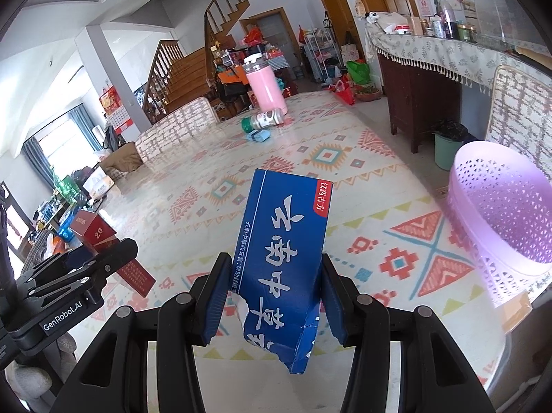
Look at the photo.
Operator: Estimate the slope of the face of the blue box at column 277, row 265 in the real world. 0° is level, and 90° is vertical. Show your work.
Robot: Normal (right, down, forward): [-0.23, -0.25, -0.94]
Up: [-0.34, -0.69, -0.64]
Result: 31 degrees
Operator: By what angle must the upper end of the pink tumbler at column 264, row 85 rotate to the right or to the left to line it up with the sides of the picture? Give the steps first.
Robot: Ends: upper column 250, row 55; lower column 277, row 116
Result: turn it to the right by 24 degrees
